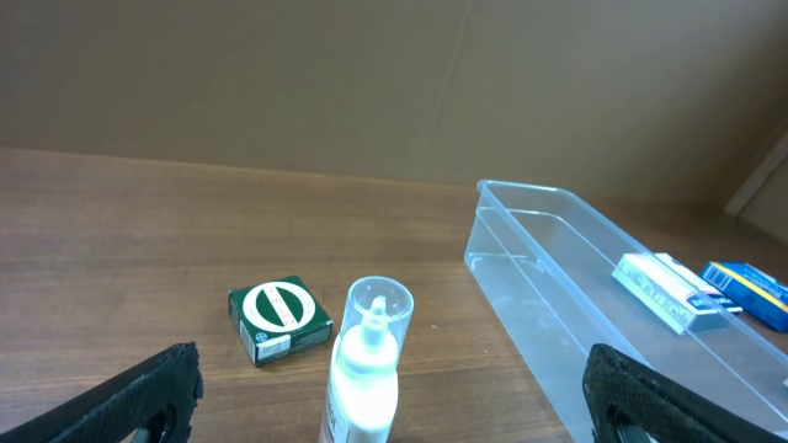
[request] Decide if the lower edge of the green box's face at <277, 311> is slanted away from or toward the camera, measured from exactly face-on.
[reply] toward the camera
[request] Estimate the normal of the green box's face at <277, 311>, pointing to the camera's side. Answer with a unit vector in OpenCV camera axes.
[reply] (0.22, -0.86, -0.47)
